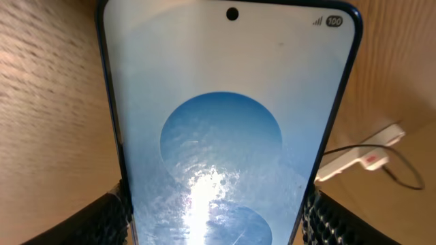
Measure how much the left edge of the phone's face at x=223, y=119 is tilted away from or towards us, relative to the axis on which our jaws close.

1 degree towards us.

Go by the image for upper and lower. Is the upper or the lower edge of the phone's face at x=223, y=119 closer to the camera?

The upper edge.

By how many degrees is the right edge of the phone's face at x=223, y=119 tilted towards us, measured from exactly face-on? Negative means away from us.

-2

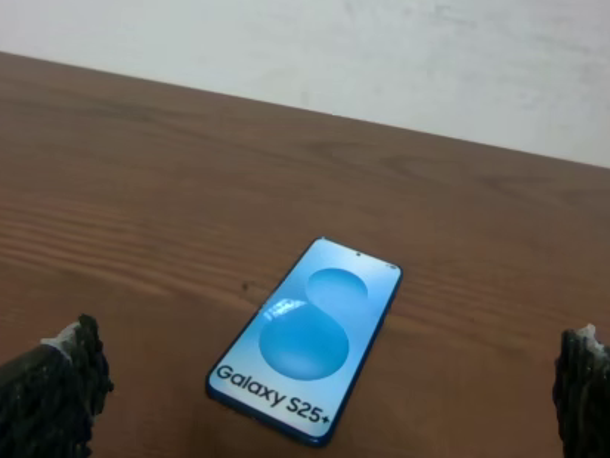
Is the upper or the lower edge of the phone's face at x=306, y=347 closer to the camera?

The lower edge.

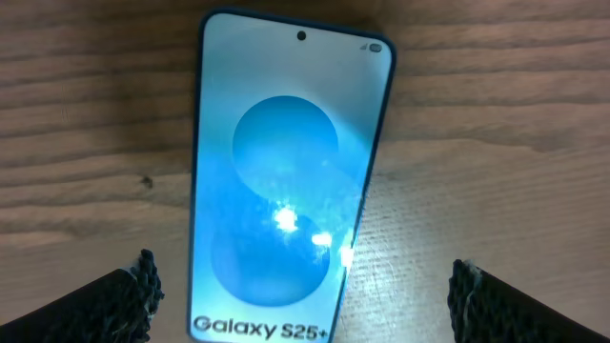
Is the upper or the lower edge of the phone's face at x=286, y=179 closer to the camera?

The upper edge.

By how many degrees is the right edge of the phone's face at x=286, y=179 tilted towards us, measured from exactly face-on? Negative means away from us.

0

